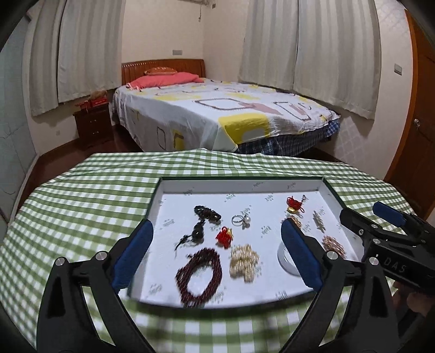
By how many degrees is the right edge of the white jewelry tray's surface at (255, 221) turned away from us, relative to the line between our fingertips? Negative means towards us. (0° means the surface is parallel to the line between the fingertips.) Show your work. Normal (right, down, forward): [0.04, -0.81, -0.59]
Line between the fingertips: [1.00, 0.01, 0.01]
Result: 2
